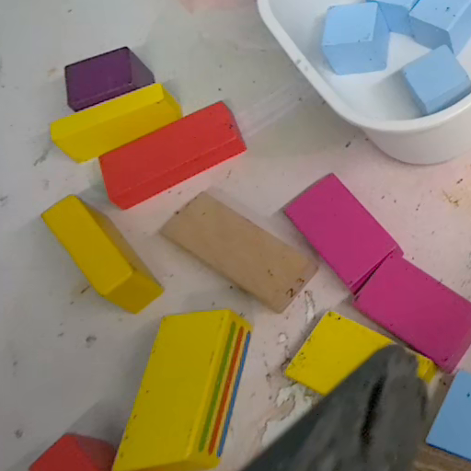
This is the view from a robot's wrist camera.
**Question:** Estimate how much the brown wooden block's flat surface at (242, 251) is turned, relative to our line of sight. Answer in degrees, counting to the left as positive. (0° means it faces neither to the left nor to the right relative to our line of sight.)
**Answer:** 27

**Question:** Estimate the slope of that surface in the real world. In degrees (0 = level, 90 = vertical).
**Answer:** 5°

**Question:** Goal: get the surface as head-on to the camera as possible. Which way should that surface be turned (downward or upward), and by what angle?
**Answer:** turn it 20° down

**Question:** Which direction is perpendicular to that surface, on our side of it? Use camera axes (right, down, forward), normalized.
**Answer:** (-0.44, -0.32, -0.84)

